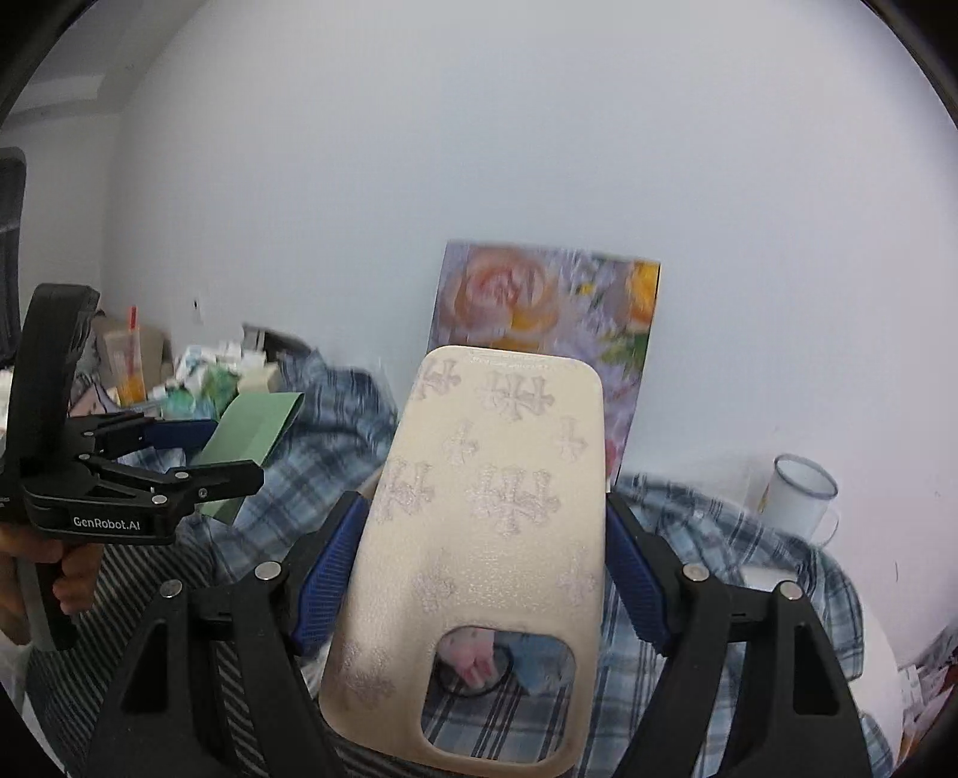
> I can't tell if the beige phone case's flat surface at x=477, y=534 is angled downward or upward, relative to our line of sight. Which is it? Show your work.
Normal (right, down, forward): [-0.01, -0.63, -0.77]
Result: Upward
